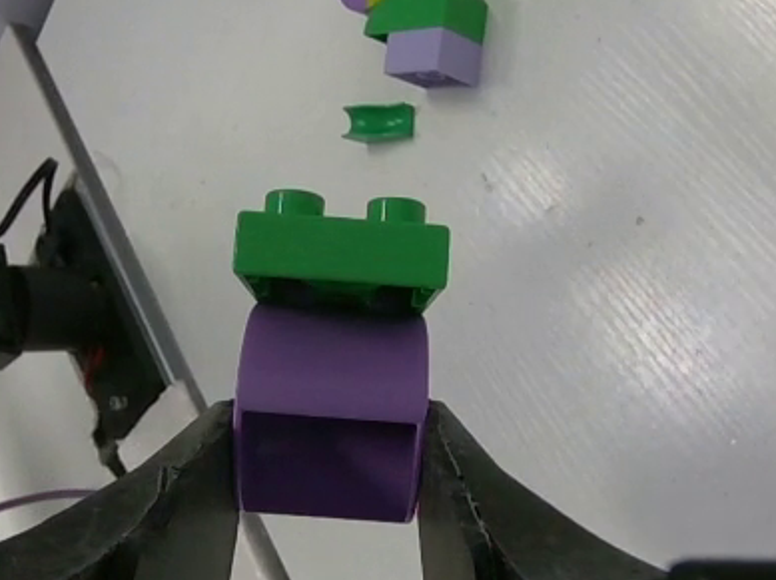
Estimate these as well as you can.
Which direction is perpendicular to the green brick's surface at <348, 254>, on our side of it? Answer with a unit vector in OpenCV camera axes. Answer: (0.06, 0.02, -1.00)
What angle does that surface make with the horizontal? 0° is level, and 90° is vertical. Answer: 45°
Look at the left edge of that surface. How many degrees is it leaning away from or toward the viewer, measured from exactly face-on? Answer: toward the viewer by 1°
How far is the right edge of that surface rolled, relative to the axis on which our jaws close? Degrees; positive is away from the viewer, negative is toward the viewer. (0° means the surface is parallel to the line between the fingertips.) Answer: 2
